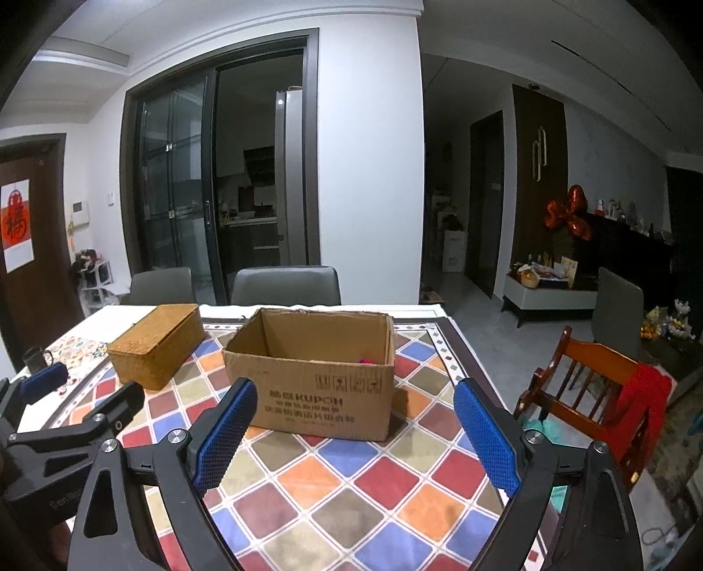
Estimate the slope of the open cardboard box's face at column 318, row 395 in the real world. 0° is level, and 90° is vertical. 90 deg
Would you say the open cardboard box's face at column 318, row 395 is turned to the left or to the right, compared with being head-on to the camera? left
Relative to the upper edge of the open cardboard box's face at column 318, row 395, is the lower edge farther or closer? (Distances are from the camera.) farther
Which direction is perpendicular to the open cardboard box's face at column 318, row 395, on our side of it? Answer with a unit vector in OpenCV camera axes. (-0.12, 0.34, -0.93)
